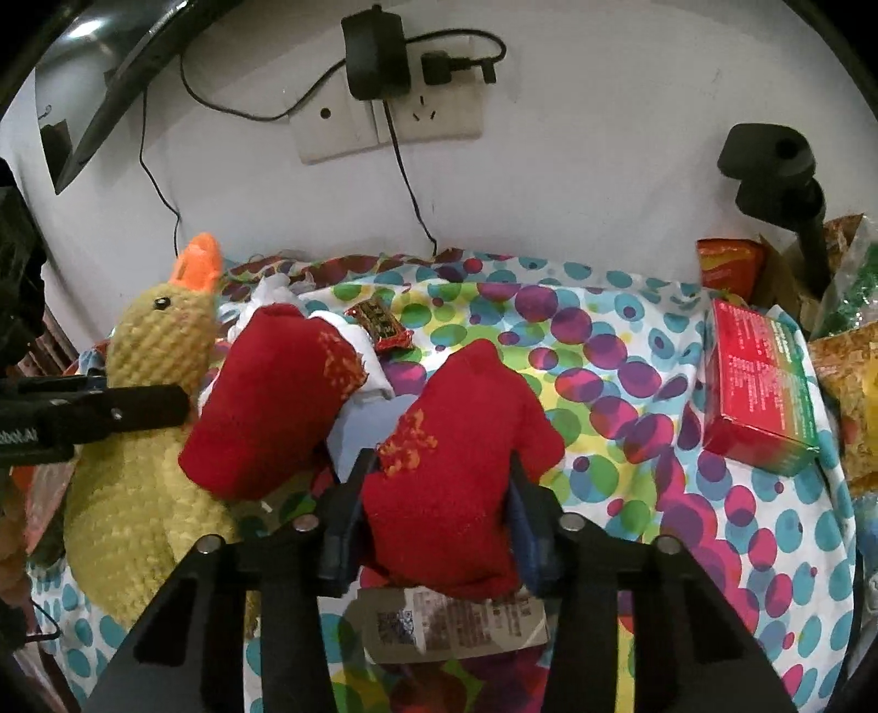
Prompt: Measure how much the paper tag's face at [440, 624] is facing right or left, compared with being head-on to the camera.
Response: Left by 8 deg.

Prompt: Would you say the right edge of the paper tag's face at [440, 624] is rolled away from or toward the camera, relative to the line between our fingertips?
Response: Toward the camera.

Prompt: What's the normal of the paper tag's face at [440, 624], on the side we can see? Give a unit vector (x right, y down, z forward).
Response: [-0.14, -0.63, -0.76]

